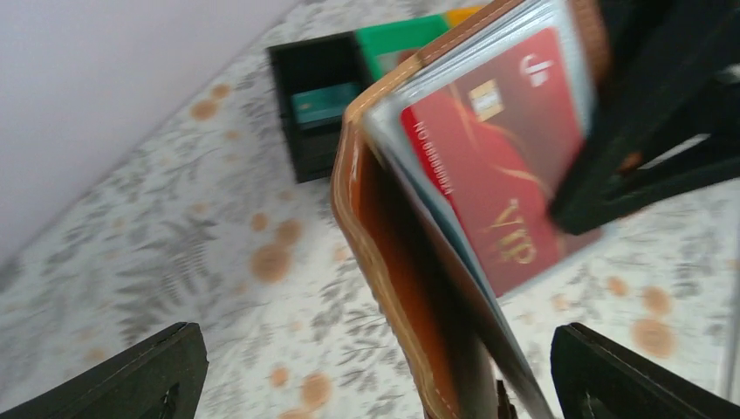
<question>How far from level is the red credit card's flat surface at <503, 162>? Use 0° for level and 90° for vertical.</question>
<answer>53 deg</answer>
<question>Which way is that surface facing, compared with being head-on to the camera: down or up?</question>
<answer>down</answer>
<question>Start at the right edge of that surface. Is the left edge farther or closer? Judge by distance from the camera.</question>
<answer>closer</answer>
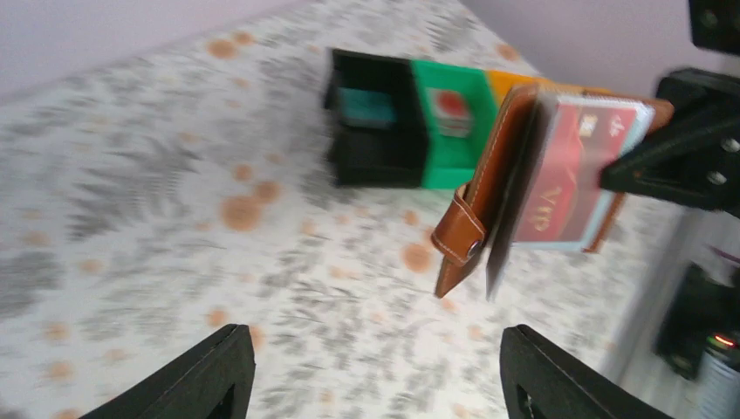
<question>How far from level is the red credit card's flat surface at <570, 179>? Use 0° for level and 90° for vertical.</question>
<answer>55 deg</answer>
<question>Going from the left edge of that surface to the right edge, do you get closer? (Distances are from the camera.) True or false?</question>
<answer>false</answer>
